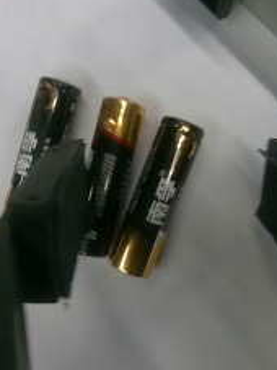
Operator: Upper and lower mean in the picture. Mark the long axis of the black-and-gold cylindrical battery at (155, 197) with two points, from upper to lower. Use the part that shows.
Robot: (185, 121) and (126, 273)
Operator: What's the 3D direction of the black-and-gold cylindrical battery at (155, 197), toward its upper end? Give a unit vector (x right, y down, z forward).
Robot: (0.36, -0.93, -0.07)
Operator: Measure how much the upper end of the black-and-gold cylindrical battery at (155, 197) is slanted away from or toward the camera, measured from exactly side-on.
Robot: Toward by 5°
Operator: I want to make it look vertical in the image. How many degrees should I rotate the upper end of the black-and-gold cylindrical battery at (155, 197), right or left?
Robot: Turn it left by 21°
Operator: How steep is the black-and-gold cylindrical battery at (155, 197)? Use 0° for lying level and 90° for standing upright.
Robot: 1°
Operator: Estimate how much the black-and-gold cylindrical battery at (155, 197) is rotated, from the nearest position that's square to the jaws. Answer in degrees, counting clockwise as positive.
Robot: 22
